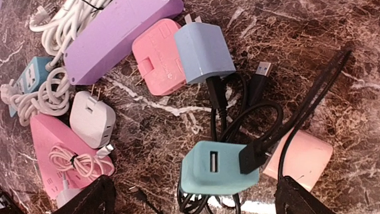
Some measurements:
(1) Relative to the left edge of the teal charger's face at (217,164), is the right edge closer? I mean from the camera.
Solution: No
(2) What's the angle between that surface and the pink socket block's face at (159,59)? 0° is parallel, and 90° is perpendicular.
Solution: 42 degrees
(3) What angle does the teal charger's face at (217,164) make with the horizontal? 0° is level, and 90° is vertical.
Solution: 40 degrees
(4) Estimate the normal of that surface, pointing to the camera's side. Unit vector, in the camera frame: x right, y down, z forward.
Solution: [0.20, -0.29, -0.94]
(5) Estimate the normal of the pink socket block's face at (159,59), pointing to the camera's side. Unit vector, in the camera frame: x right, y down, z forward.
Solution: [-0.41, 0.08, -0.91]
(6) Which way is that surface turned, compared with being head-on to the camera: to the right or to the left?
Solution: Left
